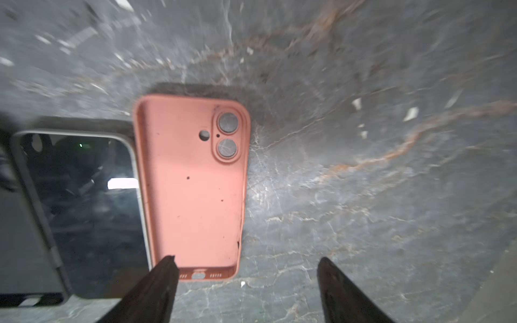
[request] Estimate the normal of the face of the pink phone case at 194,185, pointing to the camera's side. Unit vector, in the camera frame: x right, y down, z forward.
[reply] x=0.16, y=0.37, z=-0.92
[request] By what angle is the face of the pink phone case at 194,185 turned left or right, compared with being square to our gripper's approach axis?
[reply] 7 deg right
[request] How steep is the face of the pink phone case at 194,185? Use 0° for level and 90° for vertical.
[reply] 0 deg
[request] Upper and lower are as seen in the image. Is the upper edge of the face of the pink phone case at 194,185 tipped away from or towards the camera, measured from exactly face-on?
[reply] Towards the camera
